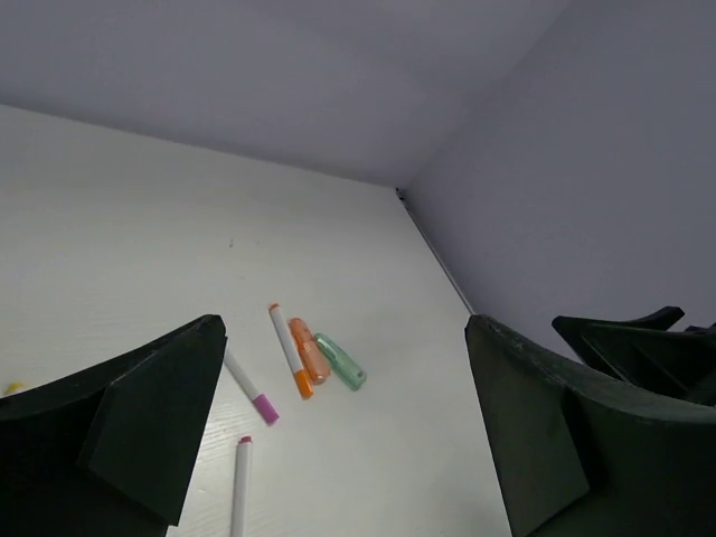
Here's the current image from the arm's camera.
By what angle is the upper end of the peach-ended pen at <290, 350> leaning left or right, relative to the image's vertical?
22 deg left
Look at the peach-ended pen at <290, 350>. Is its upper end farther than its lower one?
yes
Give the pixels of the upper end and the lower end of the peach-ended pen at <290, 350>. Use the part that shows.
<272, 304> and <309, 397>
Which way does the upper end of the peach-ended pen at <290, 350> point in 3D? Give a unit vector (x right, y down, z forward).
(-0.41, -0.78, 0.47)
